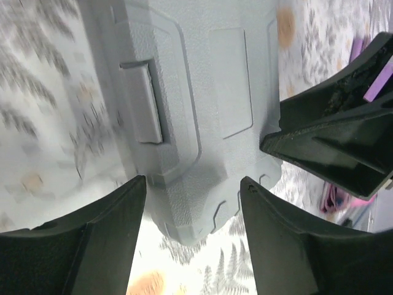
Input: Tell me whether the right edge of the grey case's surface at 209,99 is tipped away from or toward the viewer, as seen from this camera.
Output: away
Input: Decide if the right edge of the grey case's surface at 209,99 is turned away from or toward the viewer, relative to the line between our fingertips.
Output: away
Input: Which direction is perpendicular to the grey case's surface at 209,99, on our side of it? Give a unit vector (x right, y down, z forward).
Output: [0.64, 0.18, -0.75]
